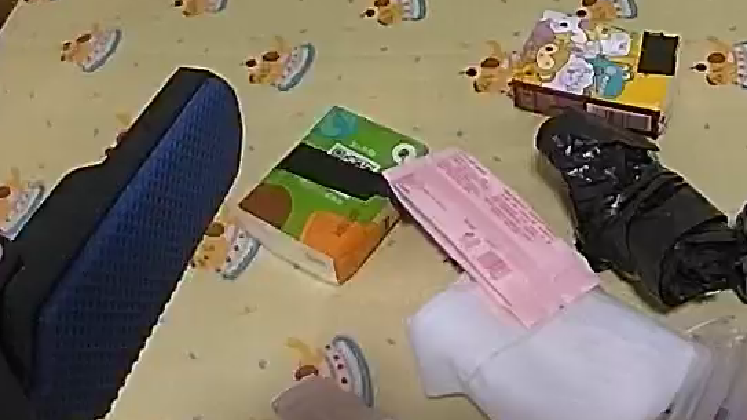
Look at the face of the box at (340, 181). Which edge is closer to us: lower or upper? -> The lower edge
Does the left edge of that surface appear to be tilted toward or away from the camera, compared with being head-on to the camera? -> Away from the camera
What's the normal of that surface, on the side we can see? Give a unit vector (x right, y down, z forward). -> x=-0.12, y=-0.63, z=-0.77
